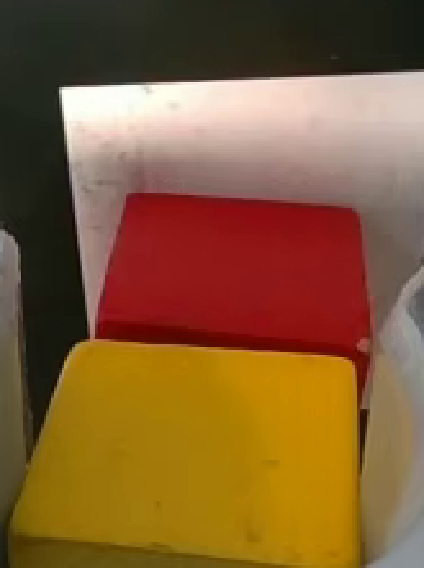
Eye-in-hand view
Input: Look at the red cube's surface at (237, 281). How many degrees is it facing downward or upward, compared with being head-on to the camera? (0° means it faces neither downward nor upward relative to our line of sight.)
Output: Upward by 56 deg.
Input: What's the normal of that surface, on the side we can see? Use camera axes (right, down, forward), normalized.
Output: (0.07, -0.82, -0.57)
